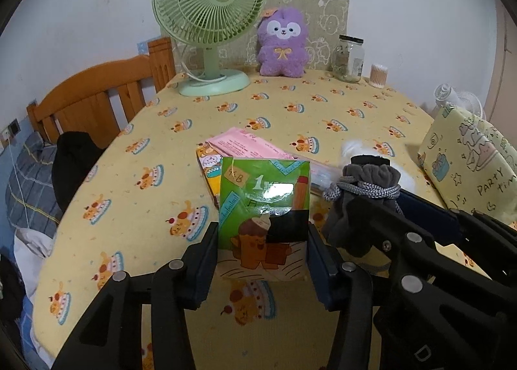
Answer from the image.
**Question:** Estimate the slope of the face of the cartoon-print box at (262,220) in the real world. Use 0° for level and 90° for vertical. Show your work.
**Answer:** Normal (right, down, forward): [-0.03, -0.15, -0.99]
Up: [-0.01, -0.70, -0.71]
Result: 36°.

